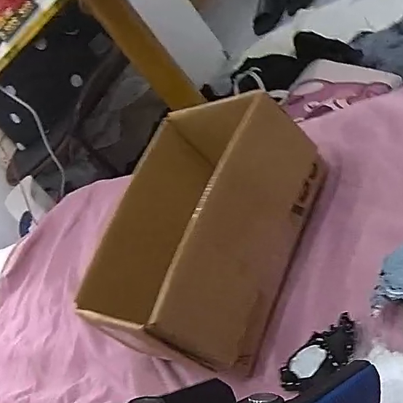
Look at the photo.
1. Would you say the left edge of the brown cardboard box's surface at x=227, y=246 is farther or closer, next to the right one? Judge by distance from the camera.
Closer.
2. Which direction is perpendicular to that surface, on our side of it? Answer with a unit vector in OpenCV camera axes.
[0.53, -0.08, -0.84]
